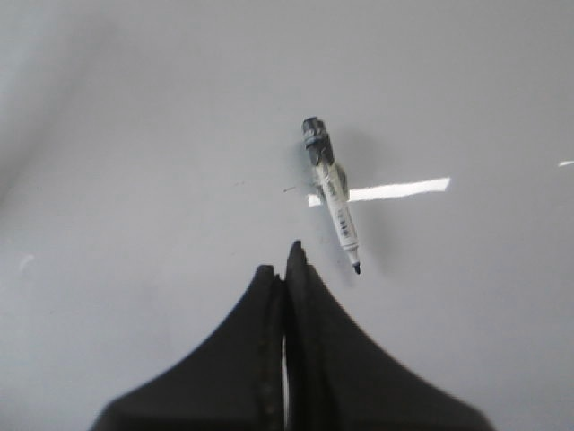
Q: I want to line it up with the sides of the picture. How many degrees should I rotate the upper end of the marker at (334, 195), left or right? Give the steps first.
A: Ends: upper (311, 117); lower (358, 273)
Result: turn it right by 17°
